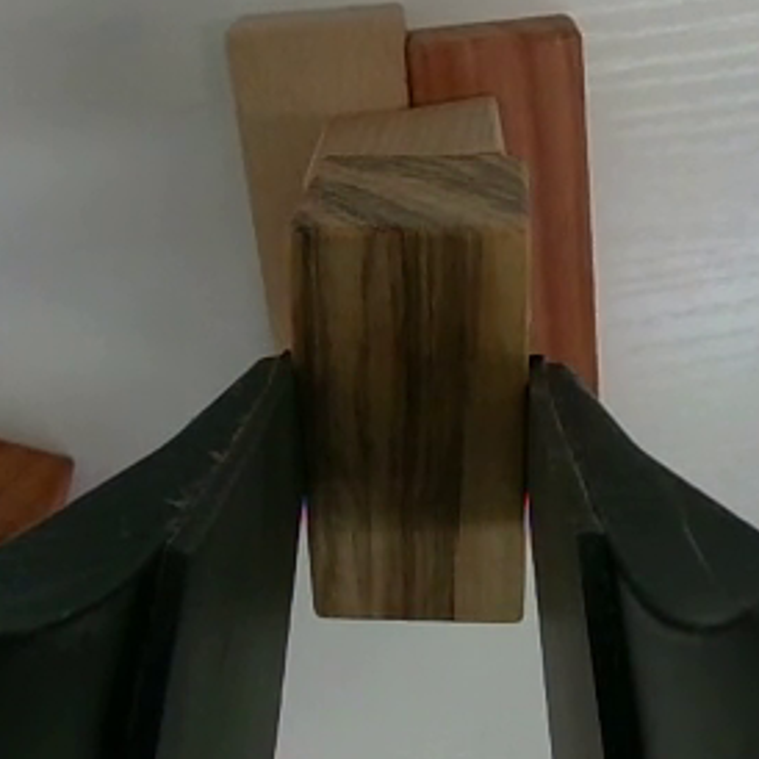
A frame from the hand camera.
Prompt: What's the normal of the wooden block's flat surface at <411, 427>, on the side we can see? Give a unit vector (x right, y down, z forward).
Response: x=-0.10, y=0.50, z=-0.86

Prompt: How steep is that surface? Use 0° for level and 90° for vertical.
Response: 3 degrees

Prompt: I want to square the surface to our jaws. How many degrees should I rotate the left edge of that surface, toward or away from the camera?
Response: Turn it toward the camera by 2 degrees

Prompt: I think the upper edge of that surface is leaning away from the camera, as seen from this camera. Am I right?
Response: No

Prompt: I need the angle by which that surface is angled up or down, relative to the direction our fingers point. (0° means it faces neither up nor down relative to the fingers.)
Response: Up by 27 degrees

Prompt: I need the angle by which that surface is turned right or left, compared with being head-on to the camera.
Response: Left by 5 degrees

